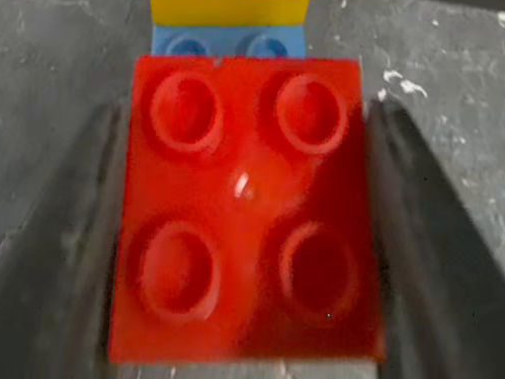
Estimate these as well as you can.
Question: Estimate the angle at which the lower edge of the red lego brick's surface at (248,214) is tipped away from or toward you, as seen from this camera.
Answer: 6° toward.

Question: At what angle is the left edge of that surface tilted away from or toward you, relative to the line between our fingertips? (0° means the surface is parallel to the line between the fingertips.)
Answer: 2° toward.

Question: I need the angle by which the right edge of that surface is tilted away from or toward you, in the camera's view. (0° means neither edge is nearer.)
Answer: 2° away.

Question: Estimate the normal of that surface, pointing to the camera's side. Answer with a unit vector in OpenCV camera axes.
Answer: [0.04, -0.13, -0.99]

